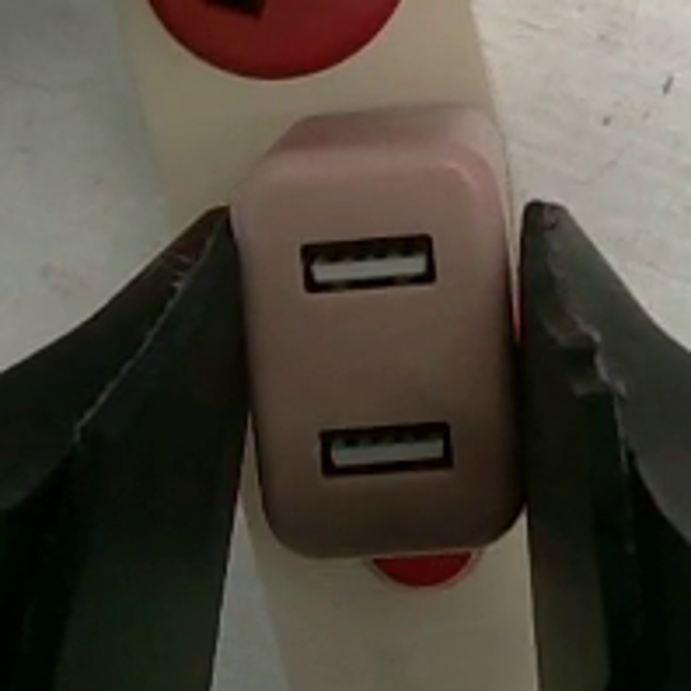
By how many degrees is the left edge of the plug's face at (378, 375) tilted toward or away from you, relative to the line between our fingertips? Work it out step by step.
Normal (right, down, forward): [-0.09, 0.28, -0.96]
Line between the fingertips: [1.00, 0.01, -0.07]
Result: Away from me by 1°.

